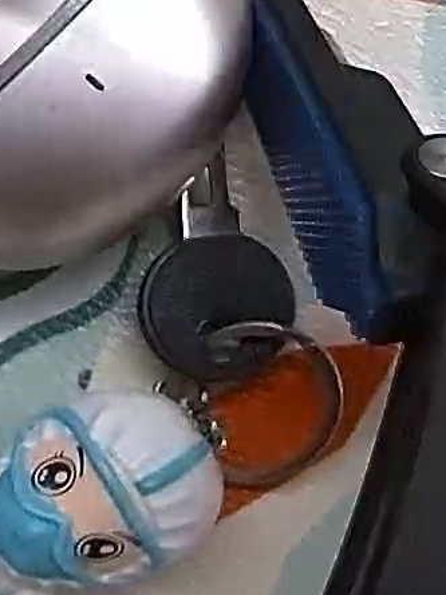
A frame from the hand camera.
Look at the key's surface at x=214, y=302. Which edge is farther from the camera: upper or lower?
Upper
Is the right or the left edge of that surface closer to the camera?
Left
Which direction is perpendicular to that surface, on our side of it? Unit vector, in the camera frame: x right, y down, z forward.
(0.18, -0.18, -0.97)
